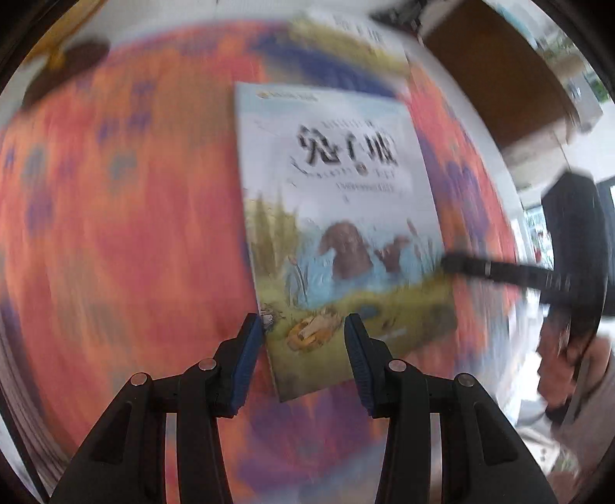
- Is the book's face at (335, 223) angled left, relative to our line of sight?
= No
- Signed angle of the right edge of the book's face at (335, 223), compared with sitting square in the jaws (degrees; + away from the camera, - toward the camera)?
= 18
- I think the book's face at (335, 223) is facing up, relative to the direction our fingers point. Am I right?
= Yes
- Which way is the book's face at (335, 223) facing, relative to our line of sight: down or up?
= Up
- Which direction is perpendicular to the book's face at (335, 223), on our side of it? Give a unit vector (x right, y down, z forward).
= (0.34, -0.19, -0.92)
